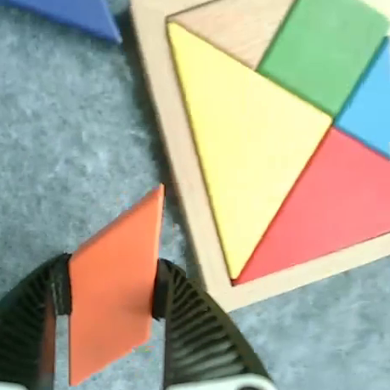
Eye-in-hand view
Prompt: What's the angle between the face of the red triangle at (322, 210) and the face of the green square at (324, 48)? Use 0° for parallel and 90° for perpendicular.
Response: 1 deg

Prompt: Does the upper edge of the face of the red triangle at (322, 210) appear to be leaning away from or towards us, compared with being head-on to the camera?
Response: Towards

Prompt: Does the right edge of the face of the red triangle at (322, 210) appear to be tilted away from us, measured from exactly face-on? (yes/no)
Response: Yes

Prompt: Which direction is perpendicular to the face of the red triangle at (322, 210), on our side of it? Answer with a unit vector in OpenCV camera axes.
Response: x=0.25, y=0.24, z=-0.94

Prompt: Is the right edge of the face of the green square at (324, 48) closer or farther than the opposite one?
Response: Farther

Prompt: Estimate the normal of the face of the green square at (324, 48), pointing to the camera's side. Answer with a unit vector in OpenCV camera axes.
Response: x=0.24, y=0.25, z=-0.94

